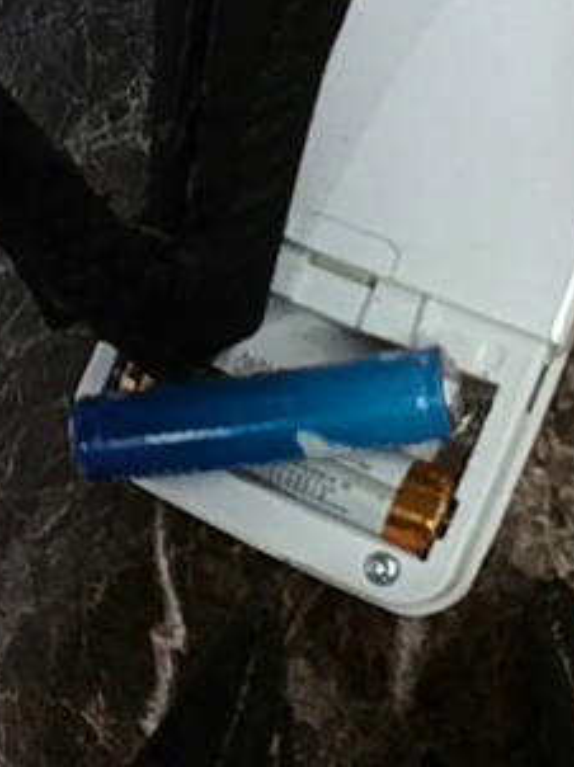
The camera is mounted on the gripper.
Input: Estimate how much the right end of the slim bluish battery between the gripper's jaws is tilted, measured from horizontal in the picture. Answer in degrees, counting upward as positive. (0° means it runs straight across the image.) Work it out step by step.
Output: Ends: right (456, 391); left (71, 441)
Result: 7
